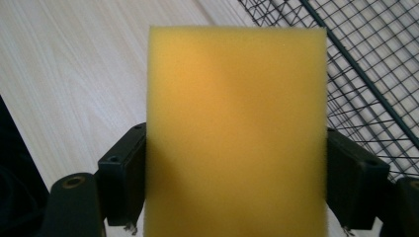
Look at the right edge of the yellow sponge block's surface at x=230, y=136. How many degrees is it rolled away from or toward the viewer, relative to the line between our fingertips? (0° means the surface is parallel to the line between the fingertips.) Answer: 1° toward the viewer
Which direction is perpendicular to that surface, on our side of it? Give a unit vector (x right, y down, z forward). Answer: (-0.01, 0.04, -1.00)
